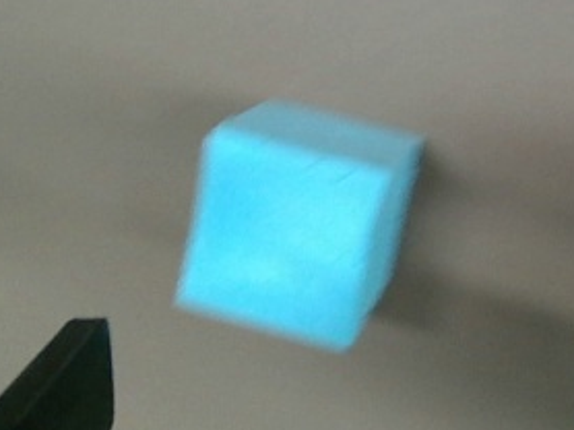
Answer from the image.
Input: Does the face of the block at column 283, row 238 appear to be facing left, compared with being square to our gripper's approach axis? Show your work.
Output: Normal (right, down, forward): x=-0.30, y=0.29, z=-0.91
Fingers: x=0.13, y=-0.31, z=0.94
Result: yes
